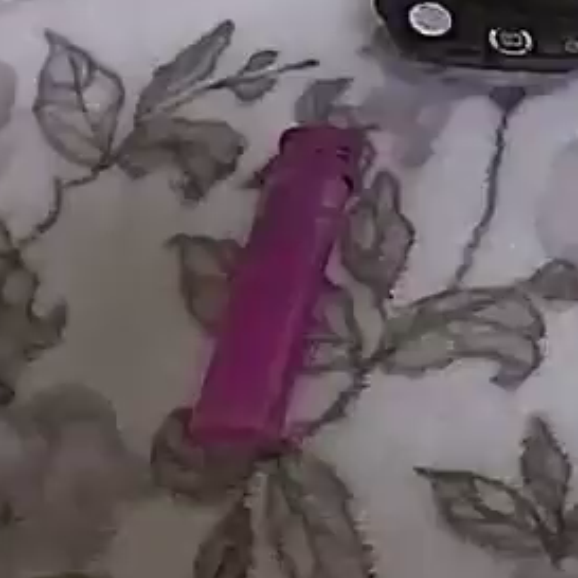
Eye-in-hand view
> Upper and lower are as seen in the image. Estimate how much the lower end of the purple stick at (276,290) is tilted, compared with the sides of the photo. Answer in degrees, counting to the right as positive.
-16
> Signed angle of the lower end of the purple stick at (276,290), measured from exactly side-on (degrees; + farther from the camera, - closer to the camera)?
-30
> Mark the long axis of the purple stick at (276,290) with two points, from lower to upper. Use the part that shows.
(229,460) and (327,122)
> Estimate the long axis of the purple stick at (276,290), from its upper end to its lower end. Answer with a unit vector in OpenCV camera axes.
x=-0.23, y=0.84, z=-0.50
